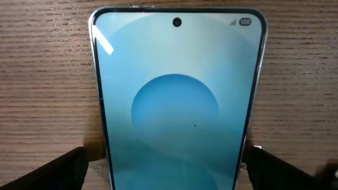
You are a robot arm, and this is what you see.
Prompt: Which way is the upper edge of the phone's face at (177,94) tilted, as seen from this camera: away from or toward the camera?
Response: Toward the camera.

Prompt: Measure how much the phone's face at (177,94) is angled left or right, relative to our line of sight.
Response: Right by 3°.

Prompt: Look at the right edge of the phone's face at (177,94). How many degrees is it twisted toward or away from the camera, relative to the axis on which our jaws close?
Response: 0°.

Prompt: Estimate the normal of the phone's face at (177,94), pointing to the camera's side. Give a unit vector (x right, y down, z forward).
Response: [0.00, 0.31, -0.95]

